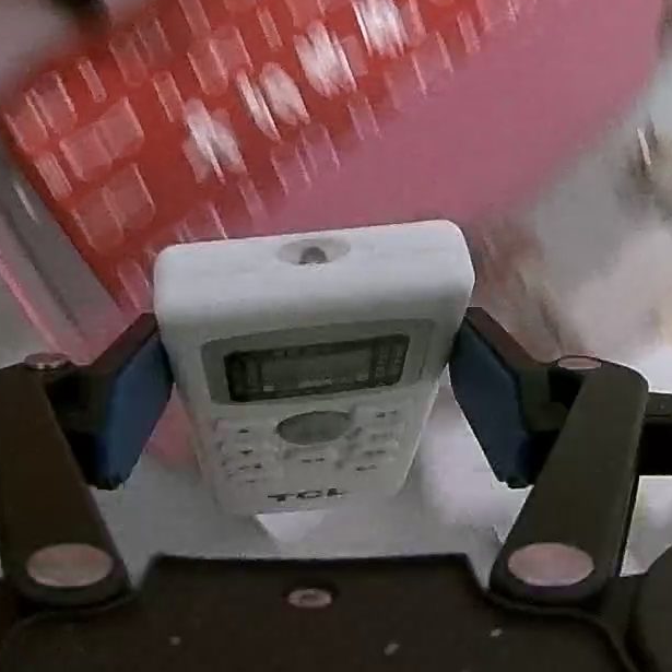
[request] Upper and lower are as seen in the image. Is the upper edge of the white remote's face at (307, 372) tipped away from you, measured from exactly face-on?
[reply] no
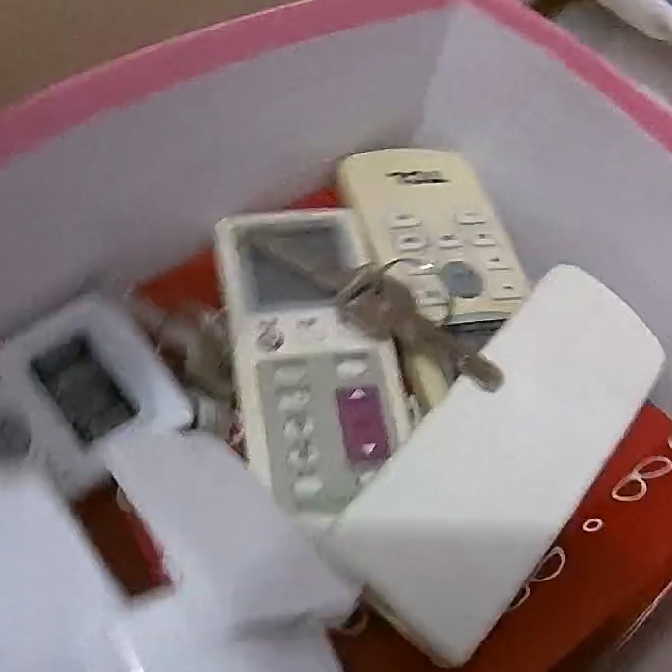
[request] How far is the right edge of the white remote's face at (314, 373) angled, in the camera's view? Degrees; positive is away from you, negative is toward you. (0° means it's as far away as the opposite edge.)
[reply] 3
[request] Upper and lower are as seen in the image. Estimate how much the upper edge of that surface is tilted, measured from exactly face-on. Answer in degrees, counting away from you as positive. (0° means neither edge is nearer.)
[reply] 30
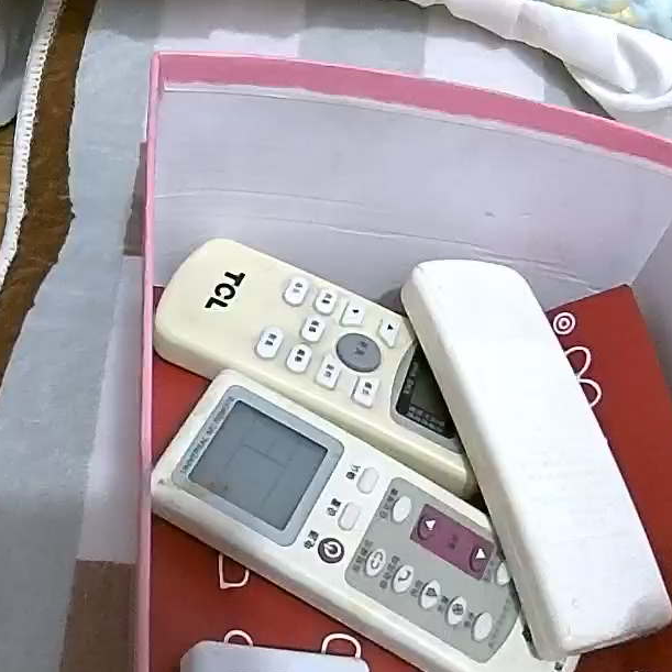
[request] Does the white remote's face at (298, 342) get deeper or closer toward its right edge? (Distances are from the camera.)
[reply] deeper
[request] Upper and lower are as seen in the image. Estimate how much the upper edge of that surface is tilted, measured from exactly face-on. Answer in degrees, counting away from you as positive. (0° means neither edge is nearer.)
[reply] 38
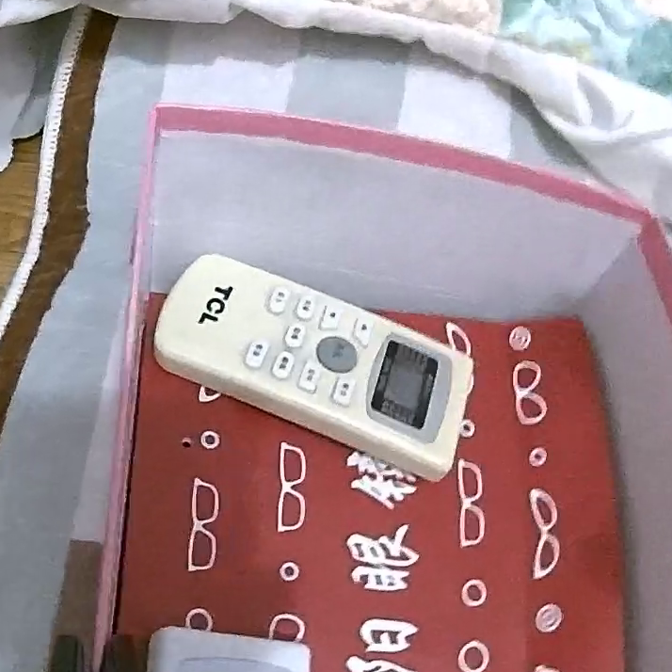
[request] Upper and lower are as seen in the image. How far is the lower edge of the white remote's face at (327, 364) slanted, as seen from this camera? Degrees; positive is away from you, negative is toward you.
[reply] -31
